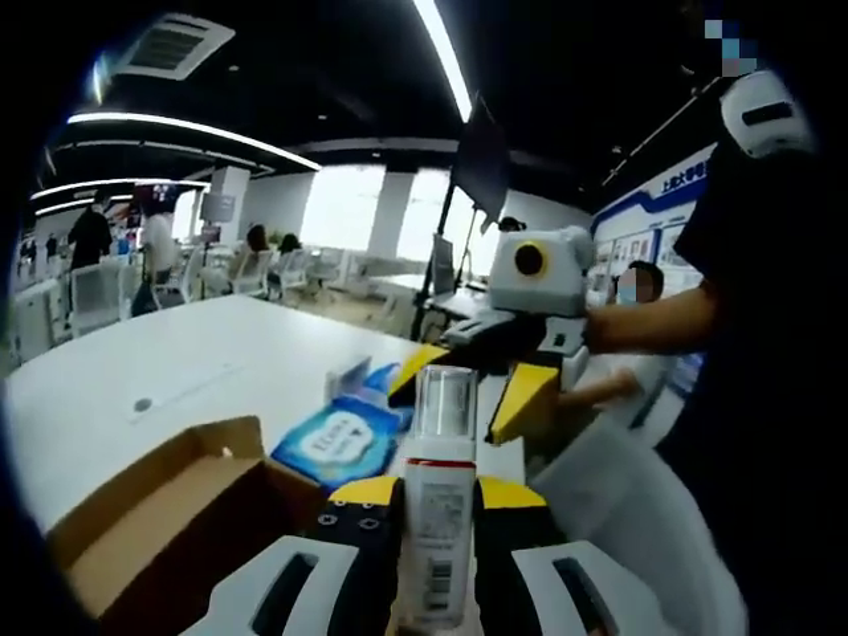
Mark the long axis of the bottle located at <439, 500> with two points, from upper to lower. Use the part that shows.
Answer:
<448, 366> and <429, 630>
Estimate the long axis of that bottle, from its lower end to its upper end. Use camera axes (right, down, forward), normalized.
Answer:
[0.09, -0.89, 0.44]
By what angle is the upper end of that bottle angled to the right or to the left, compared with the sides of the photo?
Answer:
4° to the right
